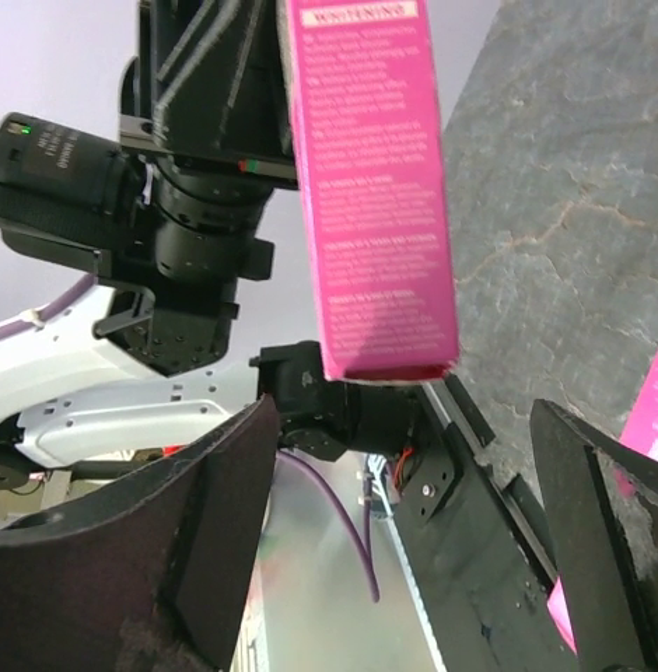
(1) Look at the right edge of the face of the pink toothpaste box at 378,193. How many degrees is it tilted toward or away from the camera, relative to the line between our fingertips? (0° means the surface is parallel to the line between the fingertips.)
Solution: 0°.
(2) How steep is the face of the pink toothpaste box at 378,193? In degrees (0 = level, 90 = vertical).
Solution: 64°.
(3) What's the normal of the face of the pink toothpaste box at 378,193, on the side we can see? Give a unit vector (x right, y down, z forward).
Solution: (-0.14, -0.01, -0.99)
